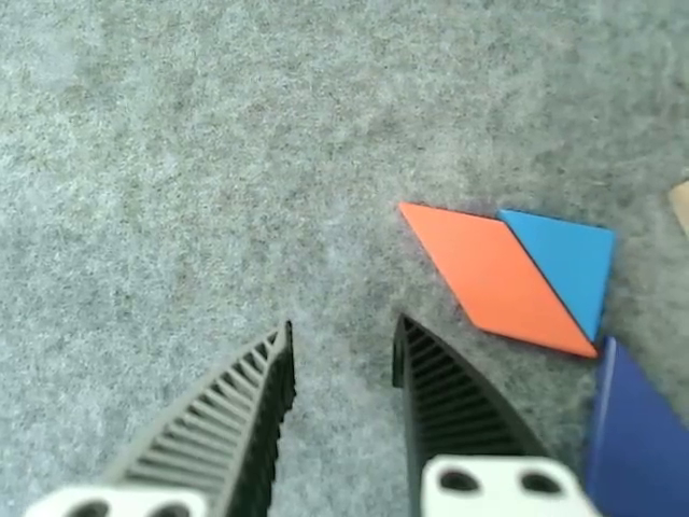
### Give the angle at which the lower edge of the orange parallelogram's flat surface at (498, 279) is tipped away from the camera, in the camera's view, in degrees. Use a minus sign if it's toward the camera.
-5

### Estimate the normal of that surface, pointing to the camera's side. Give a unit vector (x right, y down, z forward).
[-0.22, -0.12, -0.97]

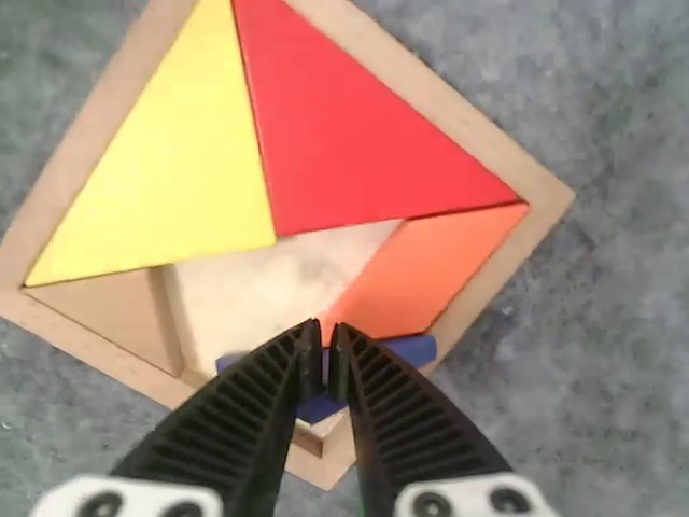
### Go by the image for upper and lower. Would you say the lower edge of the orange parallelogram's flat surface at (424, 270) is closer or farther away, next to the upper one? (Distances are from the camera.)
Farther away.

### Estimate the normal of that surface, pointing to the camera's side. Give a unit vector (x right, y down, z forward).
[0.06, 0.27, -0.96]

